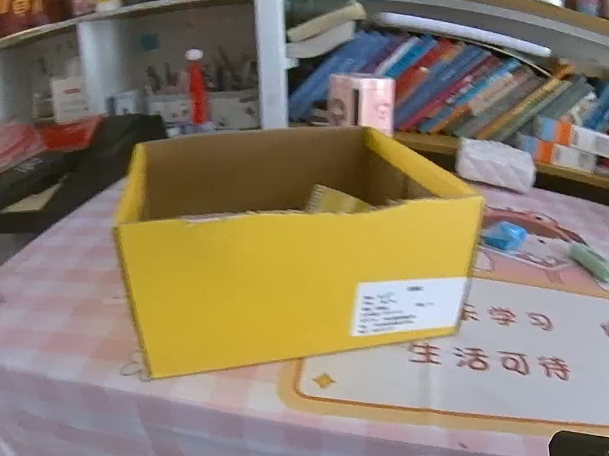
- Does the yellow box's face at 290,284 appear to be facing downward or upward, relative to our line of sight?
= down
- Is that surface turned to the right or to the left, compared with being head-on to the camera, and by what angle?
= right by 16 deg
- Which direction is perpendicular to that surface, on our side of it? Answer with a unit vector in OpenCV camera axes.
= (0.26, 0.41, -0.87)
